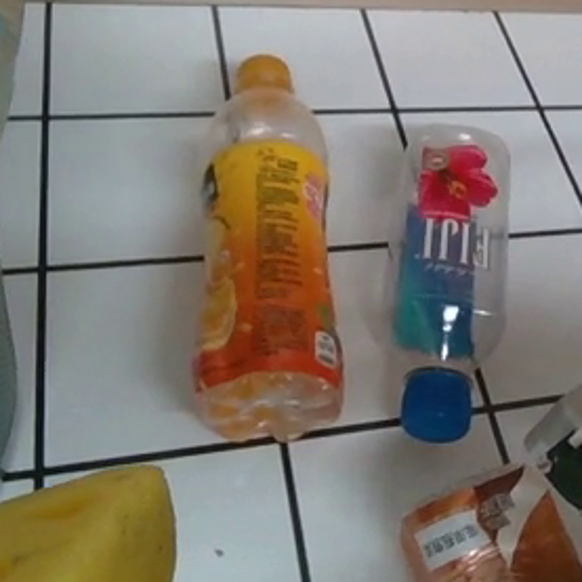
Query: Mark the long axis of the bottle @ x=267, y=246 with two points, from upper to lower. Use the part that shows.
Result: x=262, y=55 and x=272, y=441
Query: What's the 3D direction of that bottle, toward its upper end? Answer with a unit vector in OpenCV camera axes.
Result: [-0.04, -0.84, 0.53]
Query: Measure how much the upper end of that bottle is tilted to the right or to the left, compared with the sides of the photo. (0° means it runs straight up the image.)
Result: 1° left
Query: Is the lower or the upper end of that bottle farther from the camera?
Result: Upper
